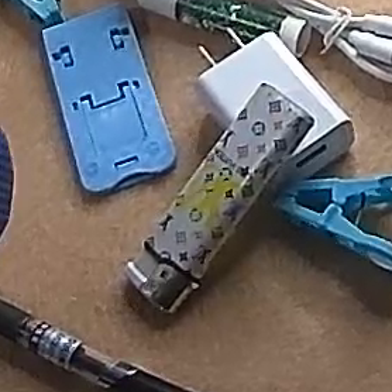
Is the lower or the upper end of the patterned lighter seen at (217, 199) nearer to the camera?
Upper.
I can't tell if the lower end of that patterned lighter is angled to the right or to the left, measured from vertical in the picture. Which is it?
Left.
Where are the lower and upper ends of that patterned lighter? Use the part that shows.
(145, 302) and (288, 96)
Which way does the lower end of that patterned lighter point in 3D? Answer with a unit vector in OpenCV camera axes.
x=-0.56, y=0.81, z=0.20
